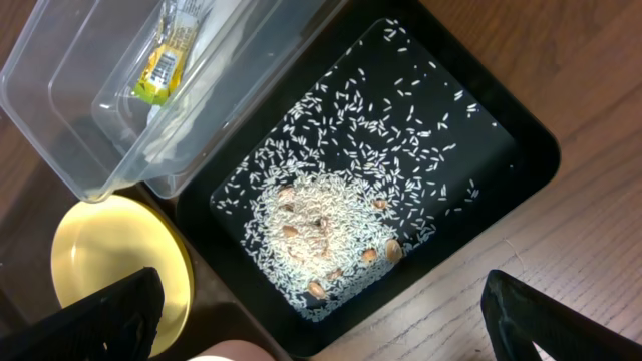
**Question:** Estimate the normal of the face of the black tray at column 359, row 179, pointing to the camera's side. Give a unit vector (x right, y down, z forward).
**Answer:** [-0.26, 0.12, -0.96]

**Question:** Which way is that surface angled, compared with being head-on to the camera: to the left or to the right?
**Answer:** left

